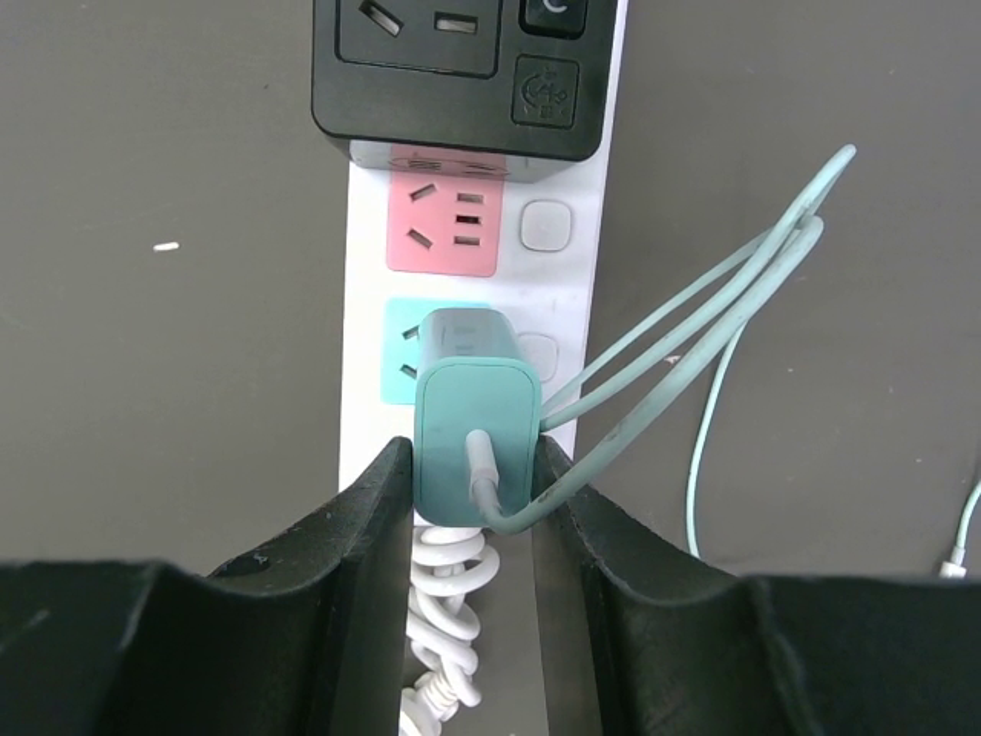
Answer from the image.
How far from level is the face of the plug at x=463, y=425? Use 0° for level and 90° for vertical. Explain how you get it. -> Normal (right, down, forward): [0.05, 0.28, -0.96]
Up: [0.14, 0.23, -0.96]
Result: 6°
